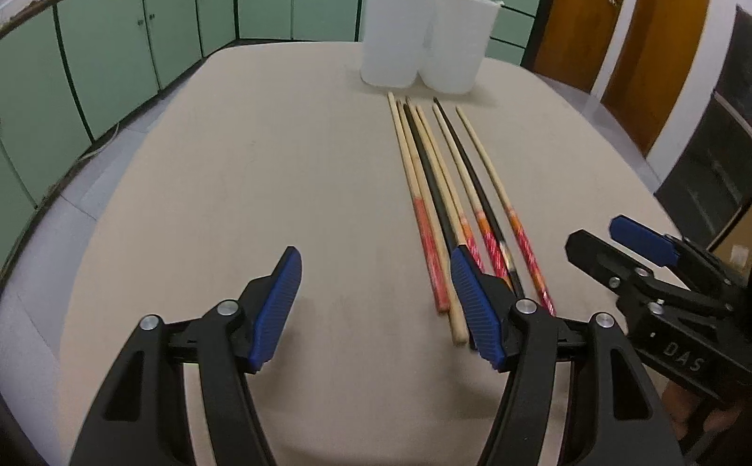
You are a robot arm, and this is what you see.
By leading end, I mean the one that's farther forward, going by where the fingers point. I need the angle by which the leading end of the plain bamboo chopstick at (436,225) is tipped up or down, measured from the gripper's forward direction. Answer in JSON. {"direction": "up", "degrees": 27}
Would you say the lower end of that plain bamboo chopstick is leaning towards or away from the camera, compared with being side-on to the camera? towards
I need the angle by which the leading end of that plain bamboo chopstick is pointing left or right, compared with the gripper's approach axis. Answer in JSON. {"direction": "left", "degrees": 4}
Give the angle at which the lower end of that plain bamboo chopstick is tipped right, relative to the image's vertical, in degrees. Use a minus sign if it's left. 14
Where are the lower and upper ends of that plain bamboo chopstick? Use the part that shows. (463,344) and (403,106)
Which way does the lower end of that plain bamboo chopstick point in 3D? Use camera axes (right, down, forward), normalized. [0.07, 0.81, -0.59]
